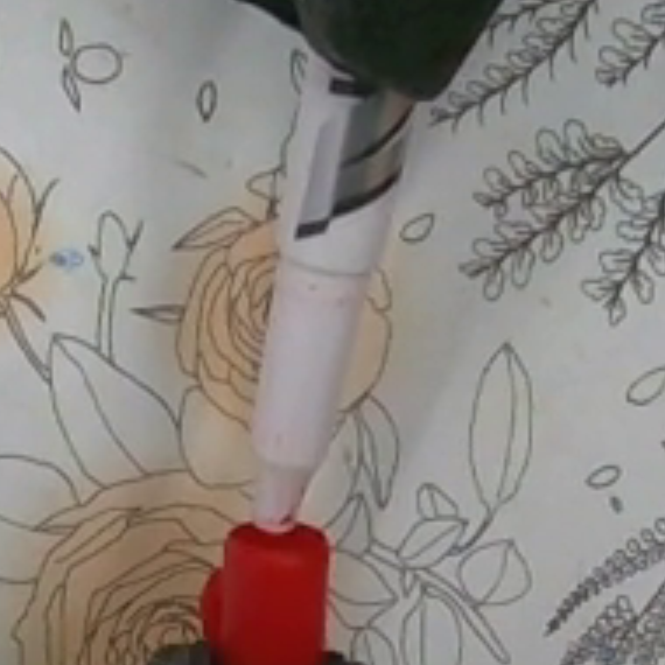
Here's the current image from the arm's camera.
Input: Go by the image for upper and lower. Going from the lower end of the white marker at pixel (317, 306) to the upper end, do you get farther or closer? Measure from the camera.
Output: closer
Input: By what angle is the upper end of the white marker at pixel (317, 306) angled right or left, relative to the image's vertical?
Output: right by 12 deg
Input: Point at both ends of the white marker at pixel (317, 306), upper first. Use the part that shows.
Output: (366, 74) and (270, 528)
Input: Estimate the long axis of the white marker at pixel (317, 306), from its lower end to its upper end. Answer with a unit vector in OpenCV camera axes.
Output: (0.19, -0.88, -0.43)
